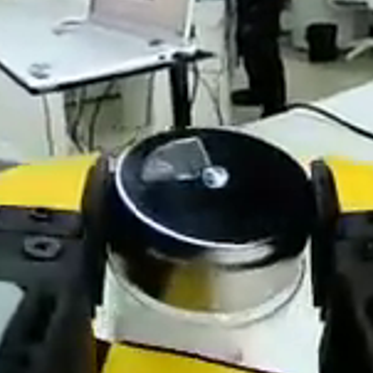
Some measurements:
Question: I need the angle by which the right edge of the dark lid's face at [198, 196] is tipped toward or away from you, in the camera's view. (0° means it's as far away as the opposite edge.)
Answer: Away by 4°

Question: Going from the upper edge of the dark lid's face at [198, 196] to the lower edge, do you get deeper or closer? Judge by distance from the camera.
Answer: Closer

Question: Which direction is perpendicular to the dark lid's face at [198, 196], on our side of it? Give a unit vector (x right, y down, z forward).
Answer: [0.04, -0.72, -0.69]

